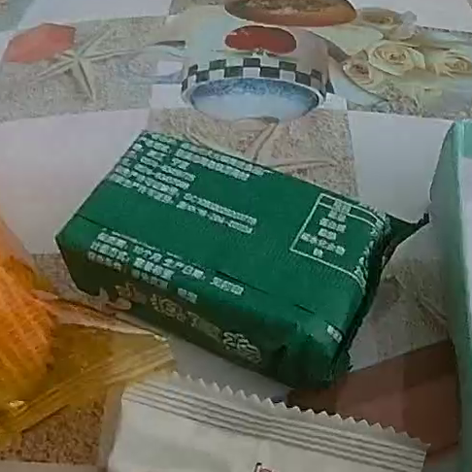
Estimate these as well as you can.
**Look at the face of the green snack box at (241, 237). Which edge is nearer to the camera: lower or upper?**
lower

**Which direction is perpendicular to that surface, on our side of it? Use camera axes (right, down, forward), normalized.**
(-0.03, -0.58, -0.81)

